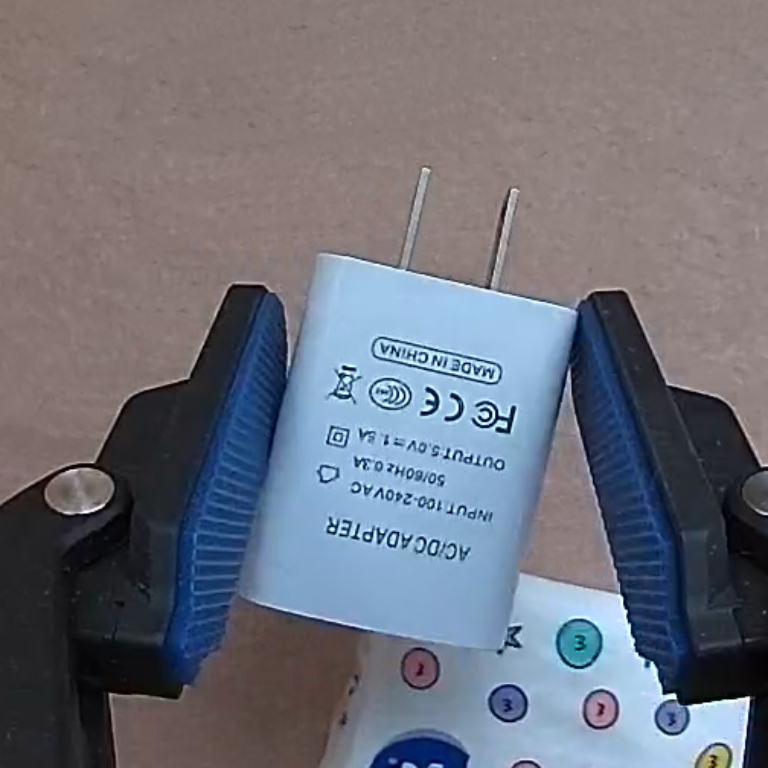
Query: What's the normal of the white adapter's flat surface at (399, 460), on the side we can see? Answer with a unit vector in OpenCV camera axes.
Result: (0.05, -0.08, -1.00)
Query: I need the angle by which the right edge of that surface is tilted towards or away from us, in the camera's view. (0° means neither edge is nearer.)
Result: Away from us by 4°.
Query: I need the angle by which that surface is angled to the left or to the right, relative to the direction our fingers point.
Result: To the right by 6°.
